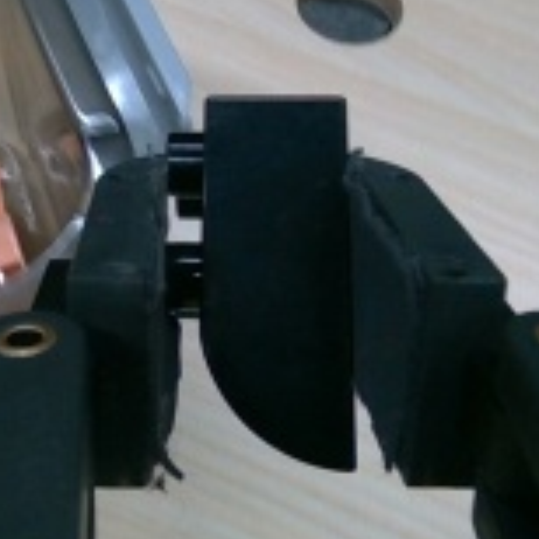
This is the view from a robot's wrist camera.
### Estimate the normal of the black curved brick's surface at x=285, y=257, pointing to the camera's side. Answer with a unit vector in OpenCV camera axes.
[0.11, -0.02, -0.99]

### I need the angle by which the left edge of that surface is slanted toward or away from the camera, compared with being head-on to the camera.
7 degrees toward

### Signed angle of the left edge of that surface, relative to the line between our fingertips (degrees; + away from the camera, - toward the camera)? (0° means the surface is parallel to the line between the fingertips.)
0

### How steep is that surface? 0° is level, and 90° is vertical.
23 degrees

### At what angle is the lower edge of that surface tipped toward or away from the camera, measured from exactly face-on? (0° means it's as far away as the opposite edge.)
2 degrees toward

